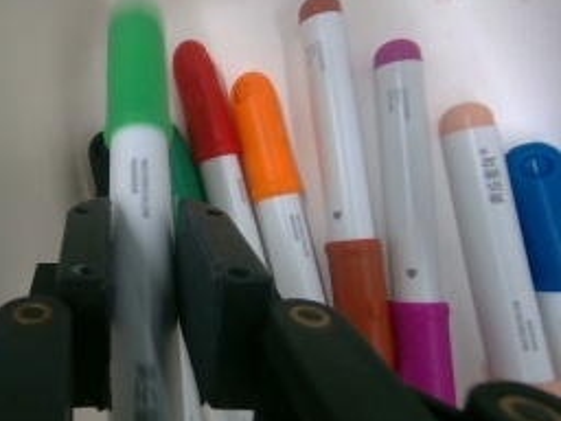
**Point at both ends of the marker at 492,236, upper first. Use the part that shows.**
463,104 and 526,382

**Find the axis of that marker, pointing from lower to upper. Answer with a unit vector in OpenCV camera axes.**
(-0.14, -0.99, 0.08)

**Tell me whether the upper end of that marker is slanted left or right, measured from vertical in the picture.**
Left.

